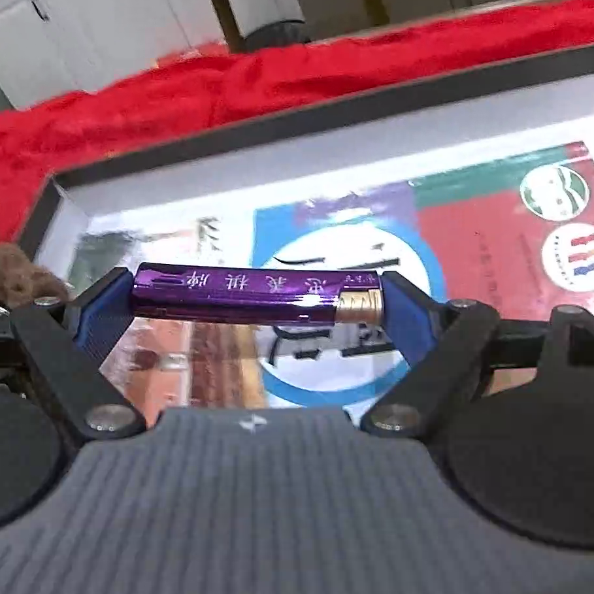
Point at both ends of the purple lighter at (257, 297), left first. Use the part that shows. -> (131, 289) and (383, 299)
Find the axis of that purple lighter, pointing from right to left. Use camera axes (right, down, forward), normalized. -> [-1.00, -0.03, -0.06]
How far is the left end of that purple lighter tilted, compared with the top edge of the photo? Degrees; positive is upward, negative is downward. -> 2
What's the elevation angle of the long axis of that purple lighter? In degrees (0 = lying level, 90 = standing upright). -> 21 deg
